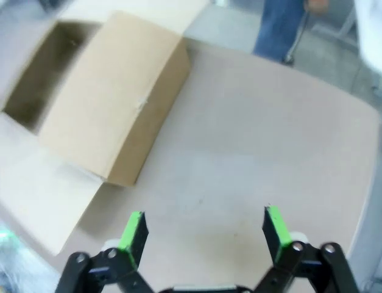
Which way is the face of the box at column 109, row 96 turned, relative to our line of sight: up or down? up
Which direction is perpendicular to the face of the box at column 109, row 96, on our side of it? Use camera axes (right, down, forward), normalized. [0.18, -0.10, -0.98]
